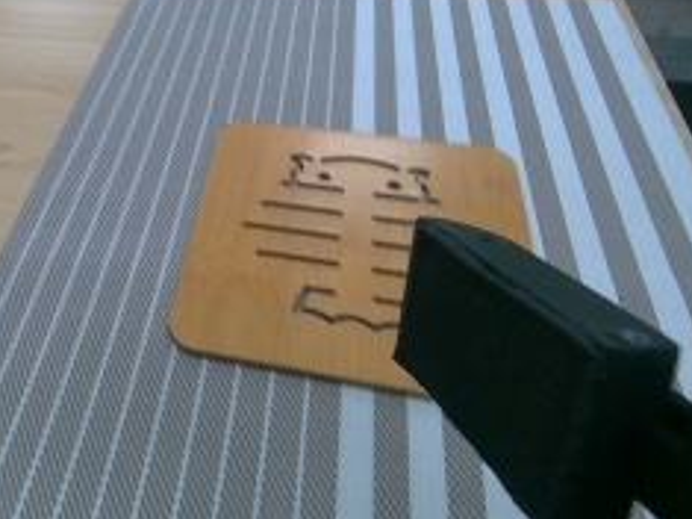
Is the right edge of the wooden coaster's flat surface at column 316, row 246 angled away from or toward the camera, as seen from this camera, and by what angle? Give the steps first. Normal (right, down, forward): (0.17, -0.63, -0.76)
Result: away from the camera by 10°
